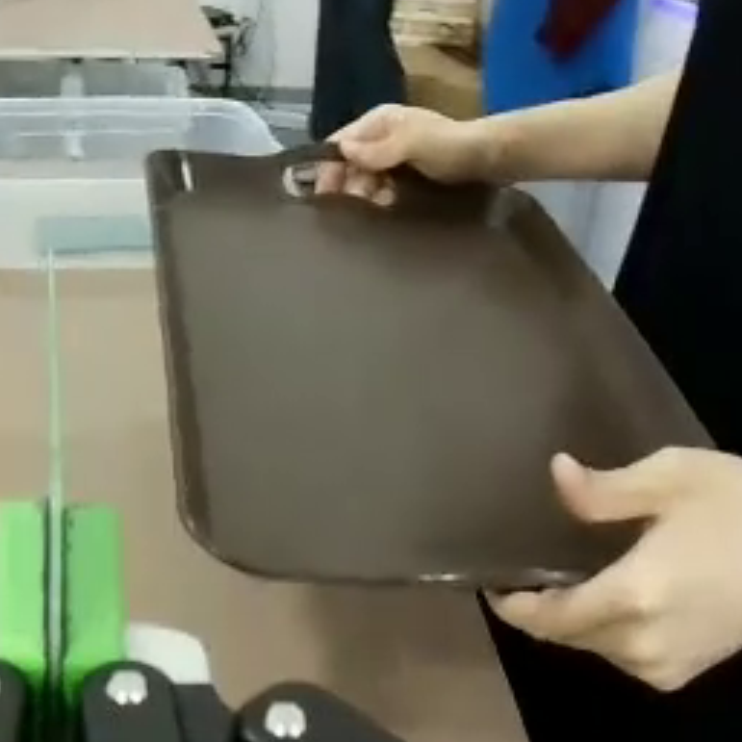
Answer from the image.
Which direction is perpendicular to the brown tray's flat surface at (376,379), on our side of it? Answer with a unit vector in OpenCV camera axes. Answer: [0.19, -0.81, -0.55]
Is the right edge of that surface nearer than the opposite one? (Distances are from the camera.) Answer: no
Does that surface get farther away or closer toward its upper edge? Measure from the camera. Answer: farther away
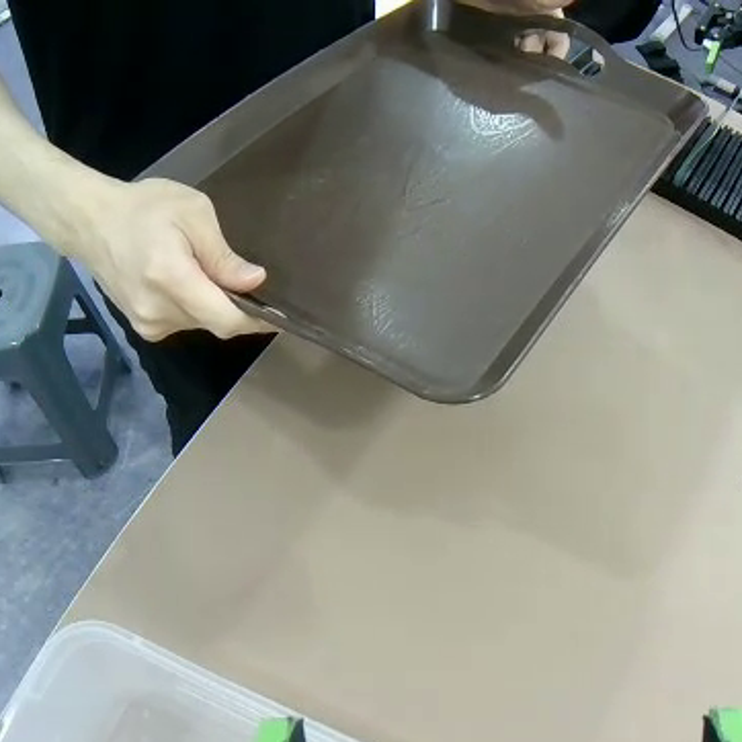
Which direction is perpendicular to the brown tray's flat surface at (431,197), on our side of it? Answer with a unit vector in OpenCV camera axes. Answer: [-0.04, -0.56, -0.83]
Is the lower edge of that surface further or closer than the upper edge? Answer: closer
